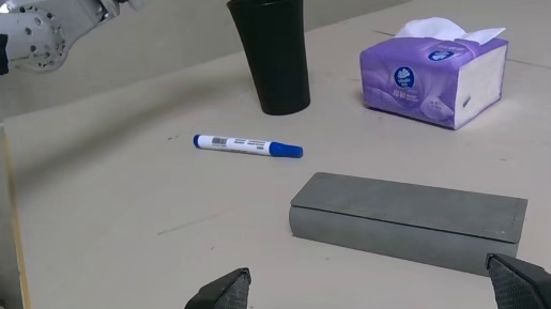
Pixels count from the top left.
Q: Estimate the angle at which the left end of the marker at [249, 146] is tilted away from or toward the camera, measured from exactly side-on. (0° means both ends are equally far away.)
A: 36° away
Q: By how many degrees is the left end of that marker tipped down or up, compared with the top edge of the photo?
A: 6° up
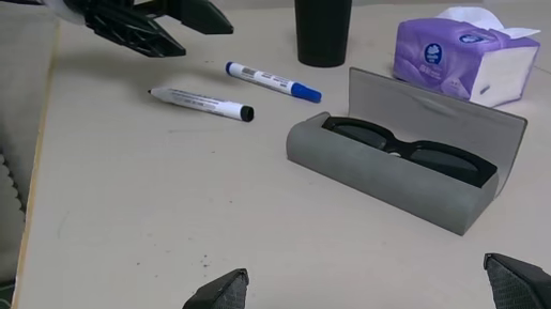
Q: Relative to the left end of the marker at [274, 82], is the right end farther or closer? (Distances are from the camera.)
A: Closer
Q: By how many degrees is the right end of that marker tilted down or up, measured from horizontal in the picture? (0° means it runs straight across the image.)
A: 18° down
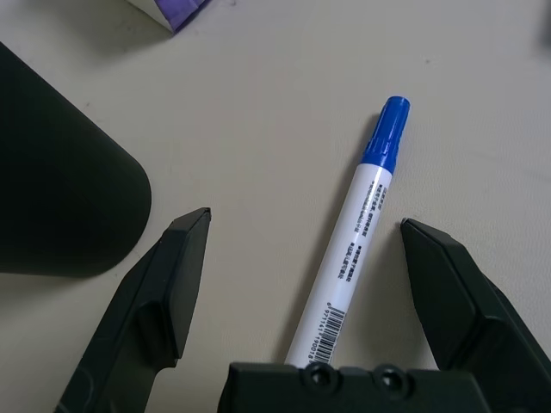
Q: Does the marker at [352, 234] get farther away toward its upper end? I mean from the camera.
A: Yep
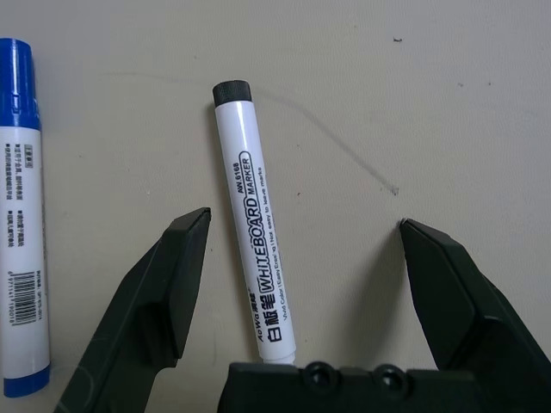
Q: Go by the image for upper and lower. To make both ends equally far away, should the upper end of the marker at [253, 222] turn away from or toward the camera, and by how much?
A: Turn it 7° away from the camera
